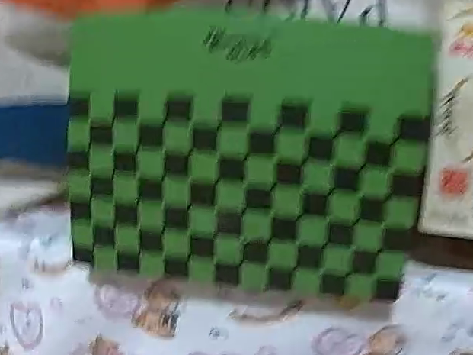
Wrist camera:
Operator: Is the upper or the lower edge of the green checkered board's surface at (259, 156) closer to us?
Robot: the upper edge
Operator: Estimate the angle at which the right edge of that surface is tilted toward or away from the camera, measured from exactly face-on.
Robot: 7 deg toward the camera
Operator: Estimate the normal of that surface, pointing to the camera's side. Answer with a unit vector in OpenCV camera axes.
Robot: (-0.16, 0.21, -0.96)
